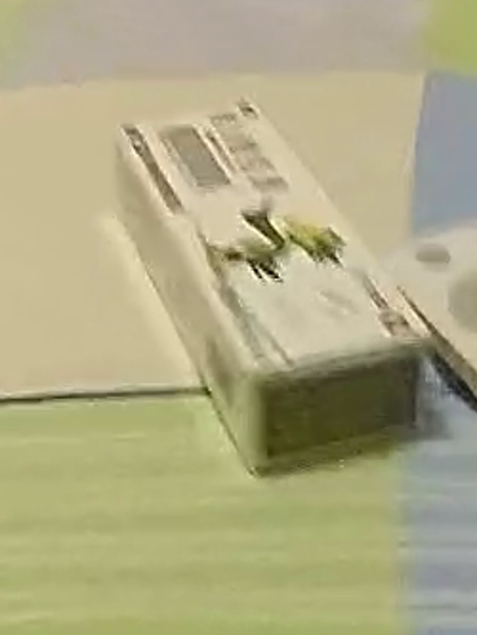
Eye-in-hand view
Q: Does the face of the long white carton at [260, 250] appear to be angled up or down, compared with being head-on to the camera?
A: up
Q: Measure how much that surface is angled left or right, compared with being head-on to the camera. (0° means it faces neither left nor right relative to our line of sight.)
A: left by 5 deg
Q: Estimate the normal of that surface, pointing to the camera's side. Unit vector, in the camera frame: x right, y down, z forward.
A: x=-0.06, y=-0.82, z=-0.56
